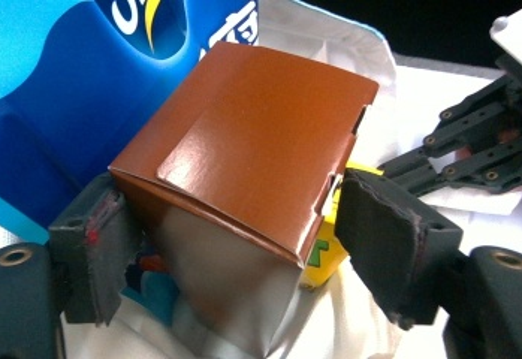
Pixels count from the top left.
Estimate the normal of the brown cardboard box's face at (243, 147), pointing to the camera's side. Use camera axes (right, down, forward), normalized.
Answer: (0.07, -0.50, -0.87)
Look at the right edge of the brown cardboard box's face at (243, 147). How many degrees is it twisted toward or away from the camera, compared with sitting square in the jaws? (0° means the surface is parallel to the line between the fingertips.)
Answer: toward the camera by 4 degrees
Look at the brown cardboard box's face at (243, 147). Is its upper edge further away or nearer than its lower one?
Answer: further away
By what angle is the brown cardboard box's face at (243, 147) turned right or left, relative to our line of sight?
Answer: right by 2 degrees
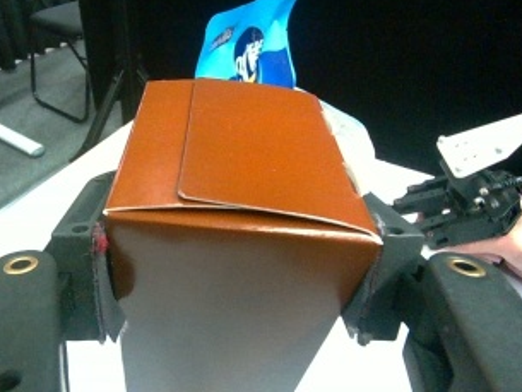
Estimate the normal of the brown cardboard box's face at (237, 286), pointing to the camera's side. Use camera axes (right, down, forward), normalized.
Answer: (0.11, 0.60, -0.79)
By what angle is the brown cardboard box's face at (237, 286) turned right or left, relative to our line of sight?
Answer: right by 4 degrees
